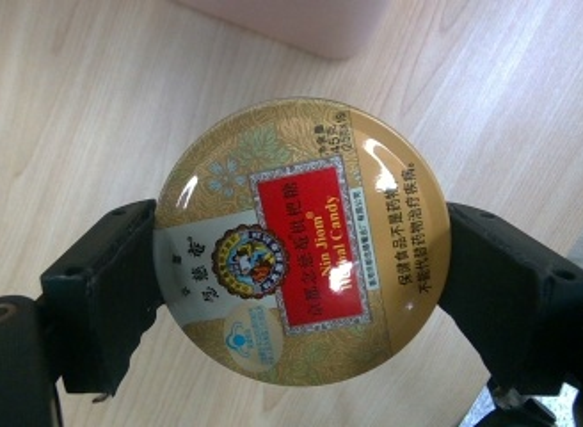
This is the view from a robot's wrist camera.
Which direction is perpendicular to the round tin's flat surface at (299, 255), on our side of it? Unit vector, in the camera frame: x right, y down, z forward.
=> x=0.04, y=0.18, z=-0.98
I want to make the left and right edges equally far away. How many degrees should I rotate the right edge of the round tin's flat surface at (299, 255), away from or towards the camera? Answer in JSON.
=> {"turn": "towards", "degrees": 4}
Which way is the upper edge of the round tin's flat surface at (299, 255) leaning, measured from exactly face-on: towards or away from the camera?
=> Towards
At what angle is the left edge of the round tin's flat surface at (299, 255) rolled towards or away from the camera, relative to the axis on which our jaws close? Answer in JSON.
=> {"direction": "away", "degrees": 2}
